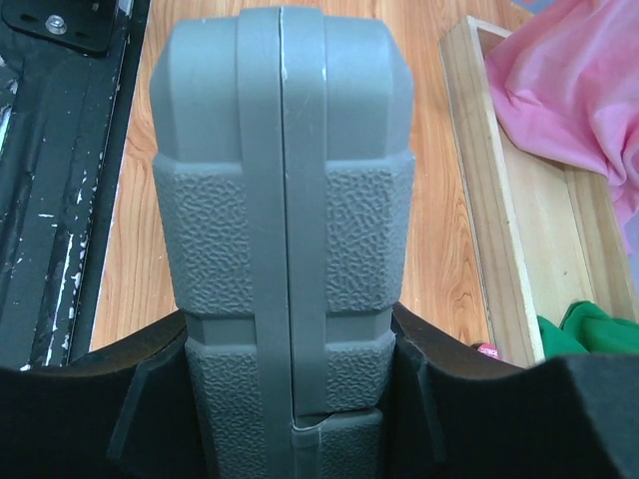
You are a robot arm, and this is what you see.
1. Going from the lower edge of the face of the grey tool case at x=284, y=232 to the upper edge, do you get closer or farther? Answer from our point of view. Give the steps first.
Normal (right, down, forward): (0.07, 0.33, -0.94)
Result: closer
